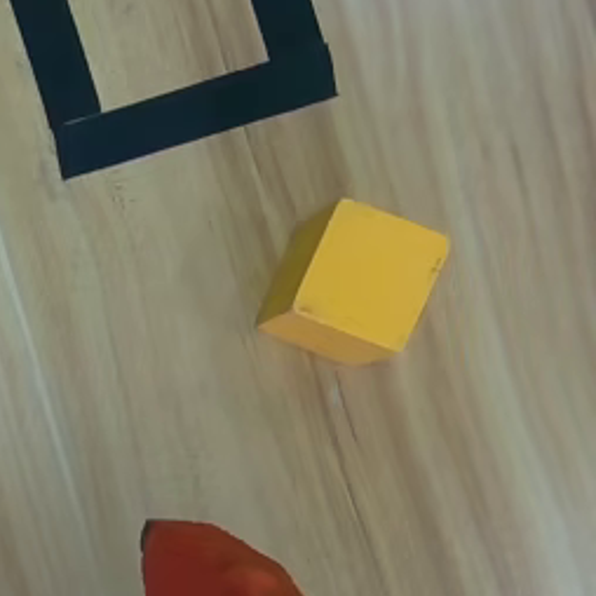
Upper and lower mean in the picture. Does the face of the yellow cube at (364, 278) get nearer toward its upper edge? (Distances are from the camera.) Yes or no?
no
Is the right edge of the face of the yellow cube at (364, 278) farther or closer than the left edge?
farther
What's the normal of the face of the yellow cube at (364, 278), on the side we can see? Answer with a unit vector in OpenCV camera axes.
x=0.32, y=-0.17, z=-0.93
